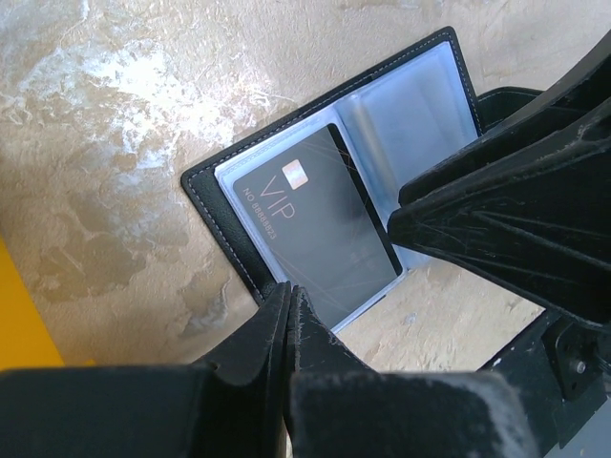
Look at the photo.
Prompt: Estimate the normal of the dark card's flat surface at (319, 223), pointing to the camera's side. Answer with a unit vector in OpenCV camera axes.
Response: x=0.40, y=0.12, z=-0.91

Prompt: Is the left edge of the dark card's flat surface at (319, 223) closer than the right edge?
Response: Yes.

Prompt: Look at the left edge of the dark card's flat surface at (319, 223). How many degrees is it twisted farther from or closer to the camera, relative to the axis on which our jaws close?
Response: Closer to the camera by 23 deg.

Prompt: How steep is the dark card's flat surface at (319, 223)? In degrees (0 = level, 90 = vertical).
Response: 3 deg.

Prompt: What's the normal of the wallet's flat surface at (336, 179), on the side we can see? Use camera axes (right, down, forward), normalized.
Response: x=0.40, y=0.11, z=-0.91

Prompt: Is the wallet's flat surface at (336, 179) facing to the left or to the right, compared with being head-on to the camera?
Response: To the right.

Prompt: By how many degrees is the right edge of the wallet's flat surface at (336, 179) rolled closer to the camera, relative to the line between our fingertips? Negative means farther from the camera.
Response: -24

